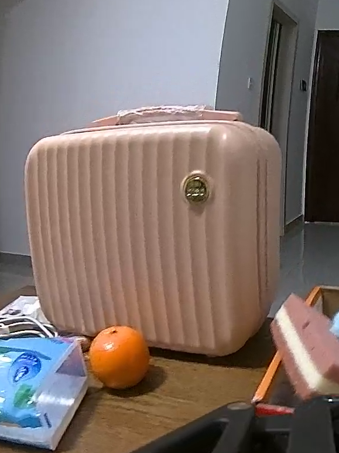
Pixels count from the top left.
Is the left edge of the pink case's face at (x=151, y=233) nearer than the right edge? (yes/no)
no
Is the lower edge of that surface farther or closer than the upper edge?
farther
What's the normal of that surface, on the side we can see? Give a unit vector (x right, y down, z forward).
x=-0.48, y=0.19, z=-0.85
